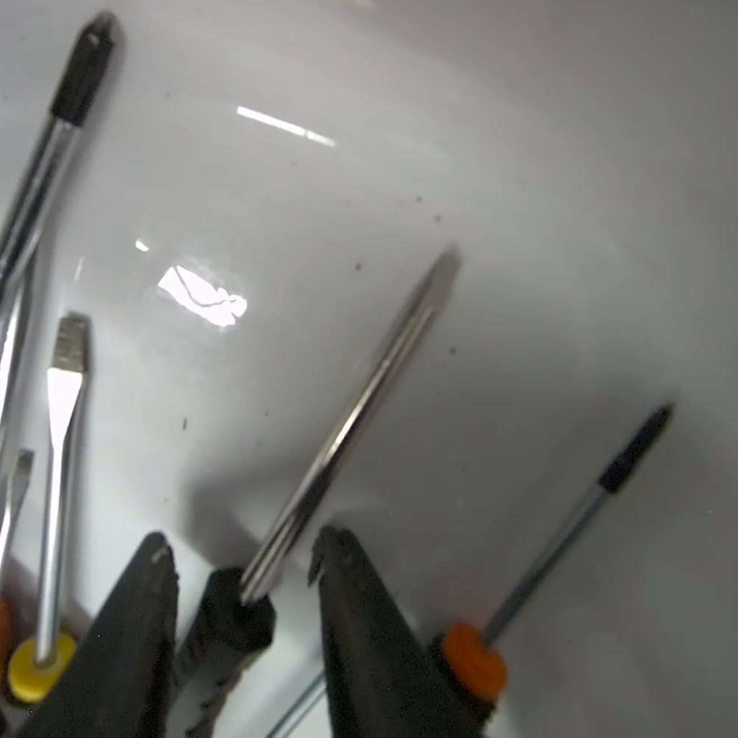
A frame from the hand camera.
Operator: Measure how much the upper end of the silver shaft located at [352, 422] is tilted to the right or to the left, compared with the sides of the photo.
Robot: 31 deg to the right
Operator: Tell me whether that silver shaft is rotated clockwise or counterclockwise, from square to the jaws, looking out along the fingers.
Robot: Clockwise
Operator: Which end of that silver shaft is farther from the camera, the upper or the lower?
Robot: The lower end
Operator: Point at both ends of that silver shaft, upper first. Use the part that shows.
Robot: [456, 252] and [242, 604]
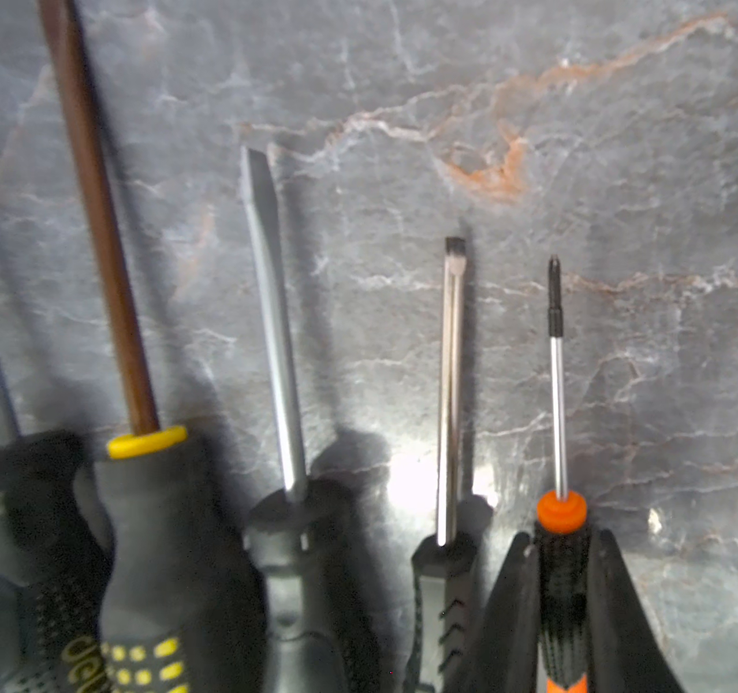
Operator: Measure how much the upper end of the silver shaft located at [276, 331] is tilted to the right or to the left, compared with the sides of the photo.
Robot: 7 deg to the left
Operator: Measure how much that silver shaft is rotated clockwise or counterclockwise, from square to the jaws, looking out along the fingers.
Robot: 3 deg counterclockwise
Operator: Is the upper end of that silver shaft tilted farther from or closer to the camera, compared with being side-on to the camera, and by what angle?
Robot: 4 deg closer to the camera
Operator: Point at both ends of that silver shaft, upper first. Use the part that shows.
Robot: [253, 148] and [298, 503]
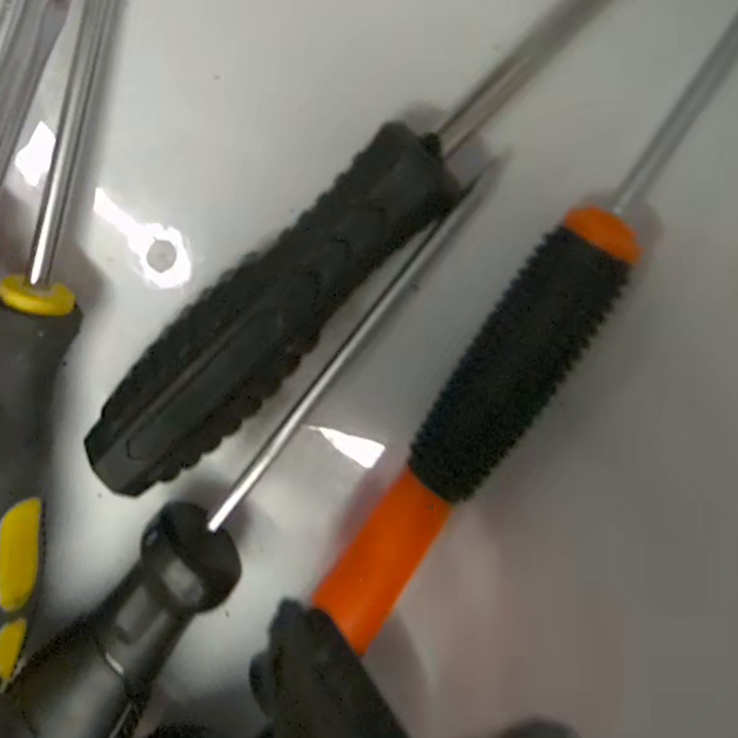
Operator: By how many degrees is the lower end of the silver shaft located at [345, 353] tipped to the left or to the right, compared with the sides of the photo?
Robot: 38 deg to the left
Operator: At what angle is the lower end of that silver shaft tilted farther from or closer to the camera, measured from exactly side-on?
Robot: 14 deg farther from the camera
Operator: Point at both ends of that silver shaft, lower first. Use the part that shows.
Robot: [207, 527] and [488, 173]
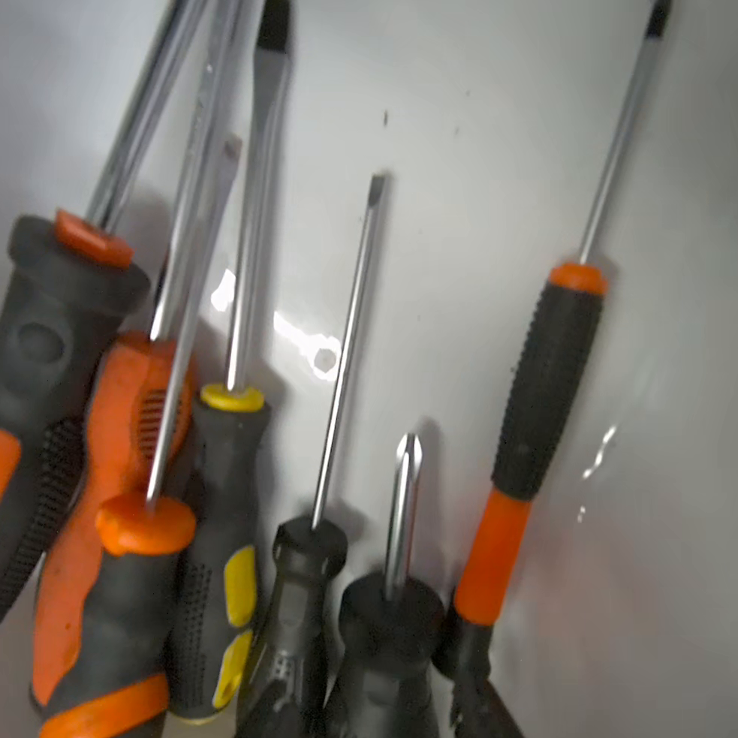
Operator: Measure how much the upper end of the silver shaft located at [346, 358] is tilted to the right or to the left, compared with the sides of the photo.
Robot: 11 deg to the right
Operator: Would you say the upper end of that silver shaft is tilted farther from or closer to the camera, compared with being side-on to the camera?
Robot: Closer to the camera
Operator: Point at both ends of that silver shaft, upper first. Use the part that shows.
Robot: [381, 173] and [314, 530]
